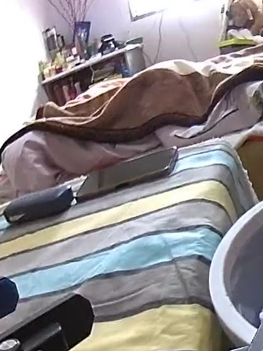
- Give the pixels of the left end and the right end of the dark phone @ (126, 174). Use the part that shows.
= (74, 192) and (179, 157)
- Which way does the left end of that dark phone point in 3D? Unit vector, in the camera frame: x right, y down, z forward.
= (-0.90, 0.26, 0.35)
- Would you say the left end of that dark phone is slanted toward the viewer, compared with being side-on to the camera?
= nope
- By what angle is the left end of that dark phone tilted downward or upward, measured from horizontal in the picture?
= 18 degrees downward
